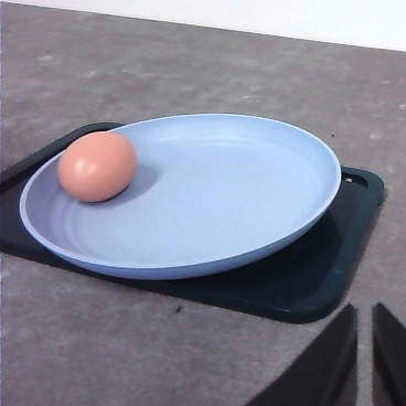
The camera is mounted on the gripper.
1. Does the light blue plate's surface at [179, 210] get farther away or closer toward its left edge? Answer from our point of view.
Farther away
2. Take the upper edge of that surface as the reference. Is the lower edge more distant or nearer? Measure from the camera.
Nearer
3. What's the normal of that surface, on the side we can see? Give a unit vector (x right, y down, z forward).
[-0.12, -0.81, -0.57]
